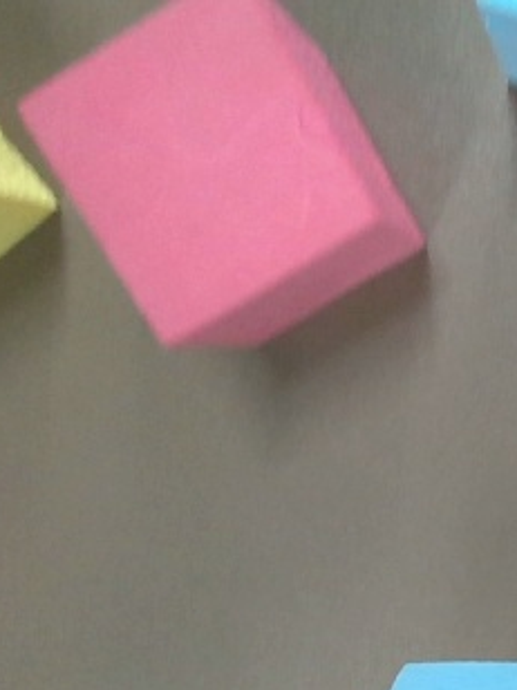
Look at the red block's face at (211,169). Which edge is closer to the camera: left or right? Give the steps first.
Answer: Normal (right, down, forward): (-0.35, 0.04, -0.94)
Result: right
